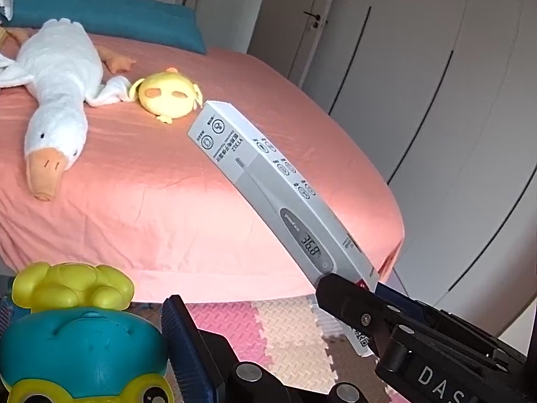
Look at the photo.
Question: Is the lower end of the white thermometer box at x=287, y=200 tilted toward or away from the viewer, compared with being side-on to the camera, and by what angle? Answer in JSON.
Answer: {"direction": "toward", "degrees": 7}

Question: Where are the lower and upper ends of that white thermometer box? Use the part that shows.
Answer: x=363, y=299 and x=199, y=110

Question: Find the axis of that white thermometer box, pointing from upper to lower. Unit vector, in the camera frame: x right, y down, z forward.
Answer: [0.67, 0.73, -0.14]

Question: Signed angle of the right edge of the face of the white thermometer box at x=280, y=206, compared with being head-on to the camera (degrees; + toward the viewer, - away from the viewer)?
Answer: 22

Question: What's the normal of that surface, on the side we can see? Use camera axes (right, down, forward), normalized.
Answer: [-0.40, 0.19, -0.90]

